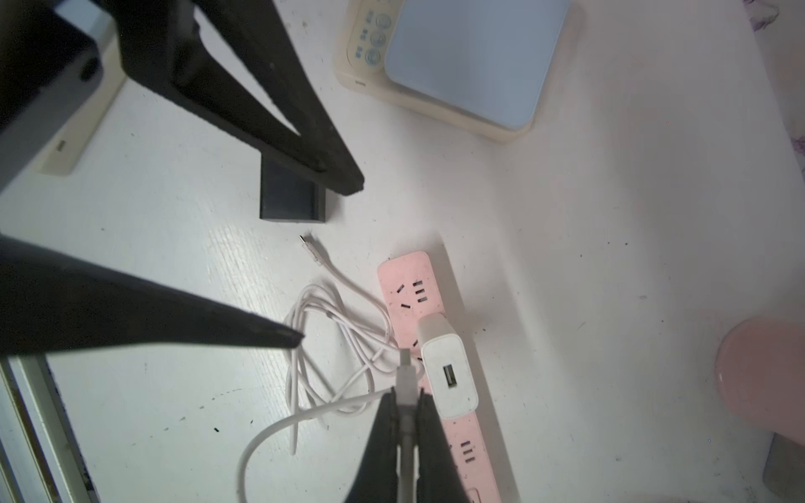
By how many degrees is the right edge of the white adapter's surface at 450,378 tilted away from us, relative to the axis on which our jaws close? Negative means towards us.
2
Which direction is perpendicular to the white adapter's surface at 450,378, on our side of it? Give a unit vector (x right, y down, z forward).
[0.02, 0.01, -1.00]
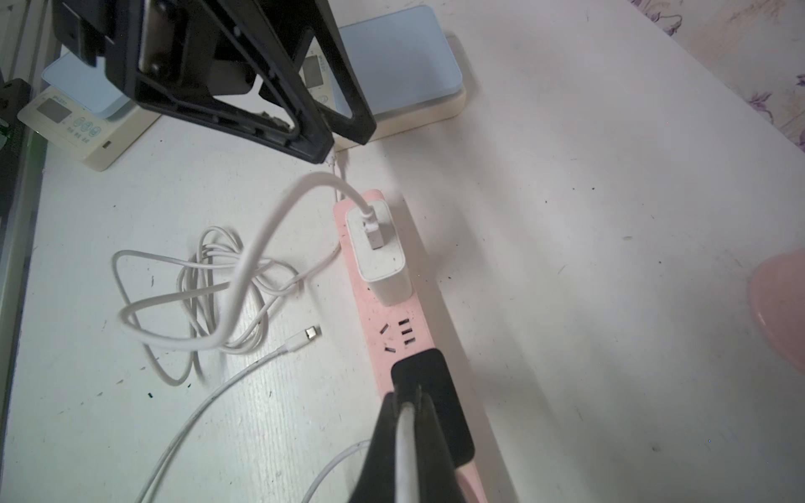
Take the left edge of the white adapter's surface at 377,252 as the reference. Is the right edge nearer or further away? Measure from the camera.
Nearer
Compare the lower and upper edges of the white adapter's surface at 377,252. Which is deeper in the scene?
Upper
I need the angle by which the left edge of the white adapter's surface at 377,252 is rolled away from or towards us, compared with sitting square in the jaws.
5 degrees away
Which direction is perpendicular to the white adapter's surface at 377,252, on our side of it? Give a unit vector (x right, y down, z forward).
[-0.10, -0.36, -0.93]
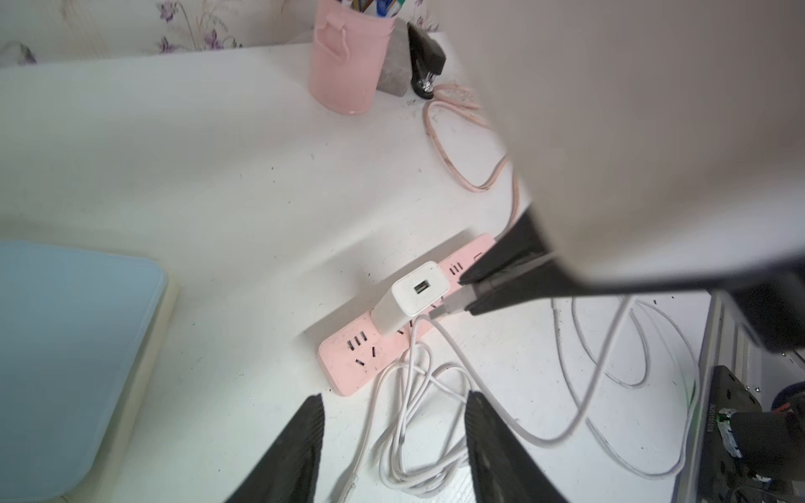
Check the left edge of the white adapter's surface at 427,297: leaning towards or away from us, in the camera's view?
Towards
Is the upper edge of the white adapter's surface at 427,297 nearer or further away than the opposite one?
Further away
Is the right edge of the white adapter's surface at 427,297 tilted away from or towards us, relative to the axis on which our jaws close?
Away
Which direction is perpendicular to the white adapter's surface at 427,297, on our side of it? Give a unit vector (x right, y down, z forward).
[0.35, -0.46, -0.82]
